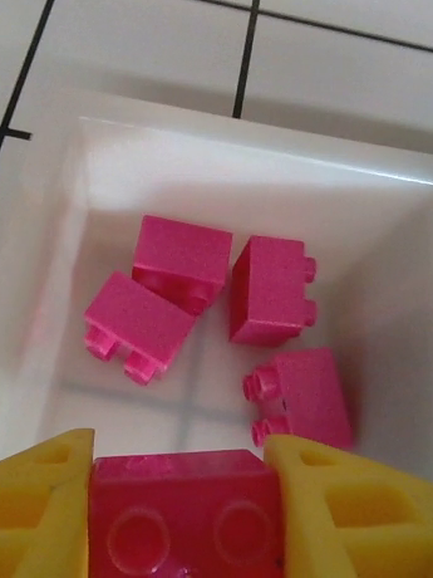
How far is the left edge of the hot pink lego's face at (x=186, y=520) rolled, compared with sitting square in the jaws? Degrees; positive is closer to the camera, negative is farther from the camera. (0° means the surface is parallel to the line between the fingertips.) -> 5
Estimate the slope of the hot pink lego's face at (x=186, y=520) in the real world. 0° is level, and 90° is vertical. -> 11°.
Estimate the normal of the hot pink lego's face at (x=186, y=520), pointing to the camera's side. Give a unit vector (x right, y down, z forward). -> x=0.18, y=-0.12, z=-0.98
